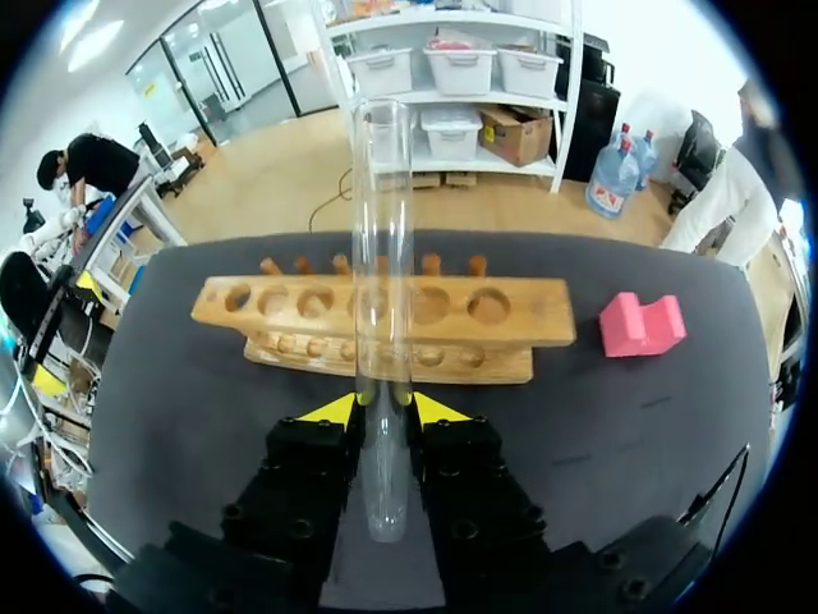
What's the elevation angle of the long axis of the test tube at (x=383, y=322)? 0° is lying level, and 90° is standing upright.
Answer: 29 deg
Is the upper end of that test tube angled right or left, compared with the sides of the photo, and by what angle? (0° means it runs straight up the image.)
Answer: 1 deg left
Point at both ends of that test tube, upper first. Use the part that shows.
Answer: (x=384, y=100) and (x=388, y=541)
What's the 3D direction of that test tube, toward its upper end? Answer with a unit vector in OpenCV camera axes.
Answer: x=-0.01, y=-1.00, z=0.01
